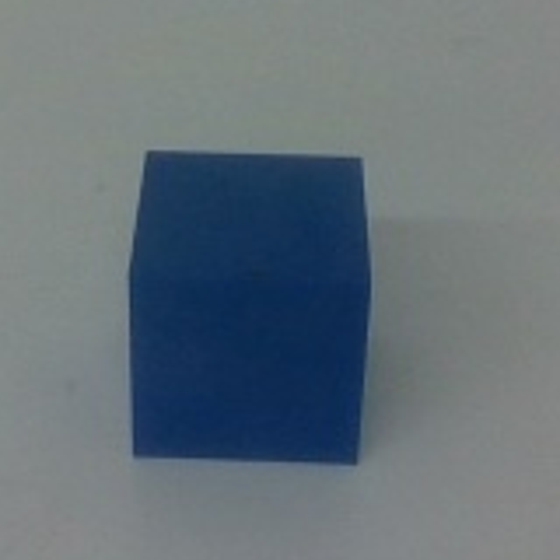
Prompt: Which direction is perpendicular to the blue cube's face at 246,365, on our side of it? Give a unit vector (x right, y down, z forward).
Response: [-0.03, 0.64, -0.77]

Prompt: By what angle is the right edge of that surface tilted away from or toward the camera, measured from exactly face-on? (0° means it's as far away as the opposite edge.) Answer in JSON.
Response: {"direction": "toward", "degrees": 3}

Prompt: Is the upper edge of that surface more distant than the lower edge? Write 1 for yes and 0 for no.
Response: 0

